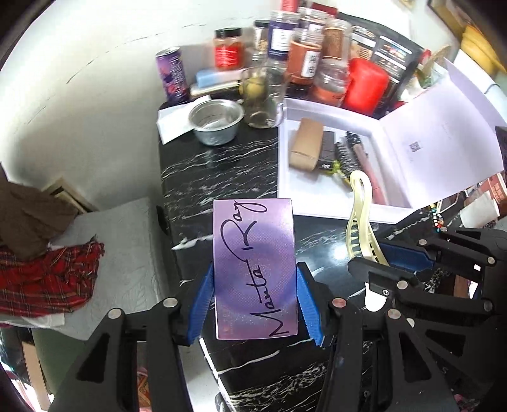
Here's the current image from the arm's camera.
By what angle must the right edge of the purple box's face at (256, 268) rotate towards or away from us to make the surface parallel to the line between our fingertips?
turn it 2 deg towards us

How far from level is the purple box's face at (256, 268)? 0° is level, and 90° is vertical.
10 deg

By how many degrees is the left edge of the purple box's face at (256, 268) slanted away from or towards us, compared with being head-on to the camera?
3 deg towards

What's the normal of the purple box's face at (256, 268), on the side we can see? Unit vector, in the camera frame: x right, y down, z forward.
x=0.05, y=-0.29, z=-0.96

